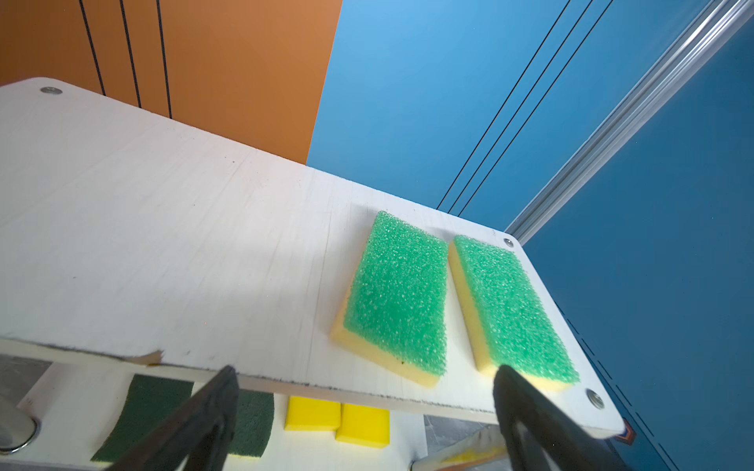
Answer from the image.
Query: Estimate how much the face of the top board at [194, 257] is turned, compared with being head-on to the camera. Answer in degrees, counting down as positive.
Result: -41
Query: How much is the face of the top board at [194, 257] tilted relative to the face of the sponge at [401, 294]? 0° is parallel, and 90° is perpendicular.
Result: 2 deg
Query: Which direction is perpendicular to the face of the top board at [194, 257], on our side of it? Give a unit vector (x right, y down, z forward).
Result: x=0.37, y=-0.70, z=-0.61
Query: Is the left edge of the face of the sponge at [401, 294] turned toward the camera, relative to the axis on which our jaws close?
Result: Yes
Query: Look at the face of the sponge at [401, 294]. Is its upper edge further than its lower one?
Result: Yes
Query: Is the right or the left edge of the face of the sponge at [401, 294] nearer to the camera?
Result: The left edge
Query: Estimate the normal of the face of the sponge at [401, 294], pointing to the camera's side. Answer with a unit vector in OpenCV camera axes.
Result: x=0.36, y=-0.68, z=-0.63
